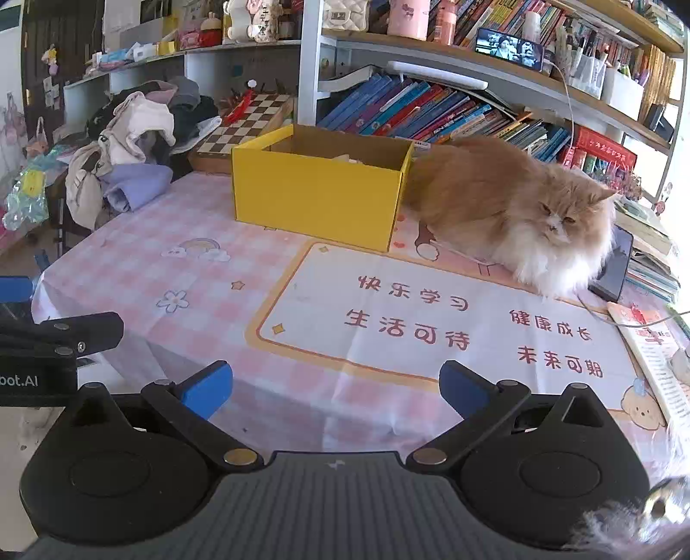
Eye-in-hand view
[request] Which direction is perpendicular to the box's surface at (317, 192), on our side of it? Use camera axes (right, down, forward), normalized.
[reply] x=-0.26, y=0.57, z=-0.77
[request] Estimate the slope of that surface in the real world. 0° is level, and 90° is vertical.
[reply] 90°
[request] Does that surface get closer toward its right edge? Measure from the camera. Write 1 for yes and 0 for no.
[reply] 1
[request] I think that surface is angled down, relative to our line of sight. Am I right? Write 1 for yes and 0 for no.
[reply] 1
